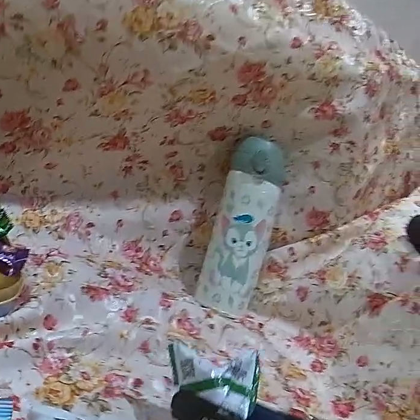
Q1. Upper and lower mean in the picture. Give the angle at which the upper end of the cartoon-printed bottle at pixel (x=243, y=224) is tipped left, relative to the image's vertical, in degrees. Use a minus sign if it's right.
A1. -15

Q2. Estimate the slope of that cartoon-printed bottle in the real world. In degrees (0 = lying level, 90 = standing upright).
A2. 71 deg.

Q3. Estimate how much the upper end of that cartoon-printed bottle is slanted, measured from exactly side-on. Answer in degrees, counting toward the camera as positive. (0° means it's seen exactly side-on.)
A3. -1

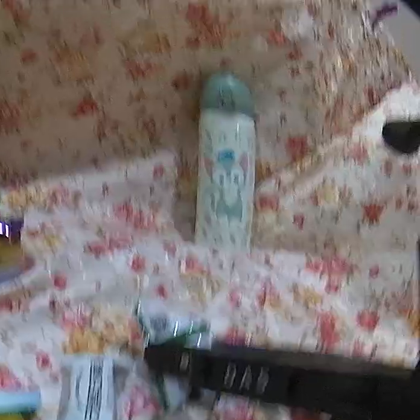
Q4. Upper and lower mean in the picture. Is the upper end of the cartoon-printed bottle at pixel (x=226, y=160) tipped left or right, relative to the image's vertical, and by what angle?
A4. 2 deg right.

